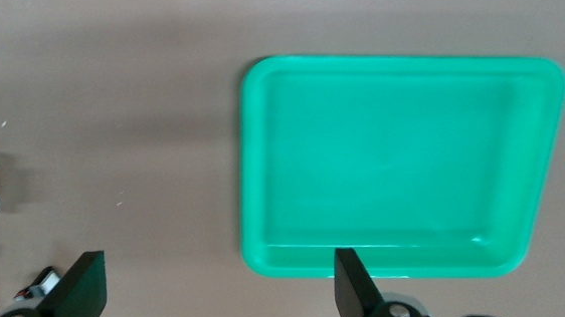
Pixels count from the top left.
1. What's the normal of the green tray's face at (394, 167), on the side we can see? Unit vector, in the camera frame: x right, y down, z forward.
(0.08, 0.38, -0.92)
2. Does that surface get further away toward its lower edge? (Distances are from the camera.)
yes
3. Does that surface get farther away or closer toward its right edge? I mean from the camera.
farther away
